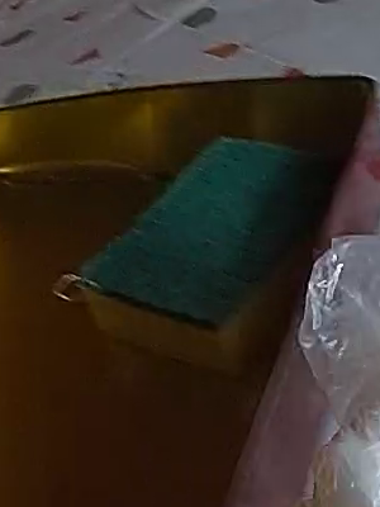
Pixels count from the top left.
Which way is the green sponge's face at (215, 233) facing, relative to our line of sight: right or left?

Left

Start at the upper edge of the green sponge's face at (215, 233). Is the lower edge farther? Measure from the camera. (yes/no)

No

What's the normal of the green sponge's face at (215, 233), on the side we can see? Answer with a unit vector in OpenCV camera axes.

(-0.28, -0.73, -0.62)

